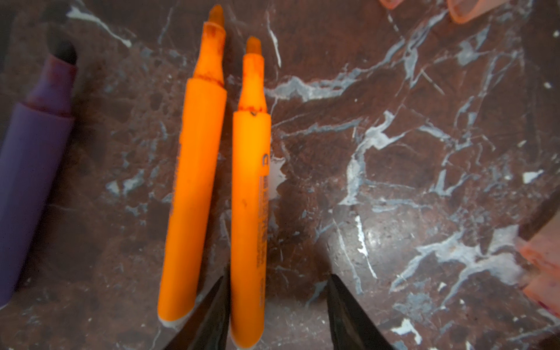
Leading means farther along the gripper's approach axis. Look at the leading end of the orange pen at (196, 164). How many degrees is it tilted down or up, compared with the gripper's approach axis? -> Up by 72°
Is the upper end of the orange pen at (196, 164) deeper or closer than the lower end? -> Closer
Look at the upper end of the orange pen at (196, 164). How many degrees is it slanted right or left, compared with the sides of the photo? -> Right by 8°
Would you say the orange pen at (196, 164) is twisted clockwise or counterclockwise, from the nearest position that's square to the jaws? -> Clockwise
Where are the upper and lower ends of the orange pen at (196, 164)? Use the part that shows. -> (218, 5) and (173, 327)
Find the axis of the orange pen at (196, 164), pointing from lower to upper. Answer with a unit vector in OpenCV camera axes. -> [0.21, -0.97, -0.14]
